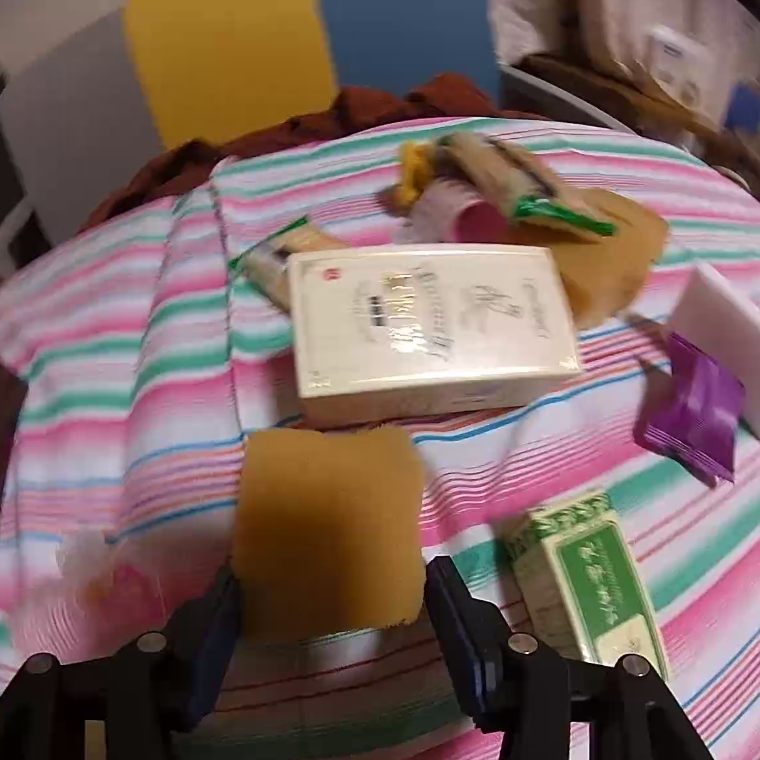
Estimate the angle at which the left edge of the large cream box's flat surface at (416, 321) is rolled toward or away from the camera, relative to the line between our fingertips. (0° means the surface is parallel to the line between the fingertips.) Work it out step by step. Normal (right, down, forward): [0.06, -0.24, -0.97]
Line between the fingertips: [0.99, 0.01, 0.11]
Result: 3 deg away
